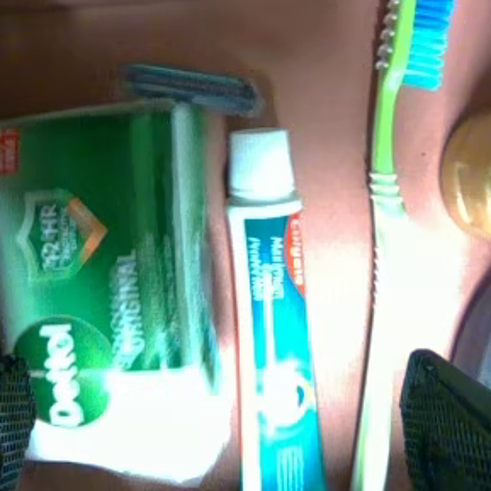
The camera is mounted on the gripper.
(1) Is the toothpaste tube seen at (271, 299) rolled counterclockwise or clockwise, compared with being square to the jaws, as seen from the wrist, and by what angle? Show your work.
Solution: Ends: upper (257, 130); lower (285, 490)
Axis, lower to upper (right, down, forward): [-0.08, -0.98, -0.20]
Fingers: [-0.06, -0.53, 0.84]
Result: 6 degrees CCW
